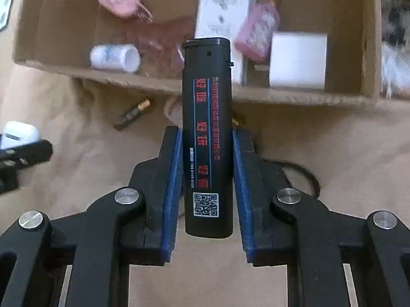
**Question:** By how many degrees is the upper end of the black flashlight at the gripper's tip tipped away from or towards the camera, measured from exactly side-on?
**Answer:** 1° towards

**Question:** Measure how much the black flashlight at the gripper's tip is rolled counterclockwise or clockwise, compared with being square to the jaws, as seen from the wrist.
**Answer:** 0°

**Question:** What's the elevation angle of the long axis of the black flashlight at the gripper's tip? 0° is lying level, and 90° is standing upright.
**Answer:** 11°

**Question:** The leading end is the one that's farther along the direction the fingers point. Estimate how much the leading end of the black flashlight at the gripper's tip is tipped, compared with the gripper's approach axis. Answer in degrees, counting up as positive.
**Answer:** 62

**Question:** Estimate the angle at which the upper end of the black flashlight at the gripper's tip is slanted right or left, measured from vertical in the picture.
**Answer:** 1° right

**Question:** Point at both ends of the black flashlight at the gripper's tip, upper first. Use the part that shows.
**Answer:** column 208, row 37 and column 207, row 238

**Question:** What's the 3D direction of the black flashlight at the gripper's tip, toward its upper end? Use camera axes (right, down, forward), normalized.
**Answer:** (0.01, -1.00, -0.07)

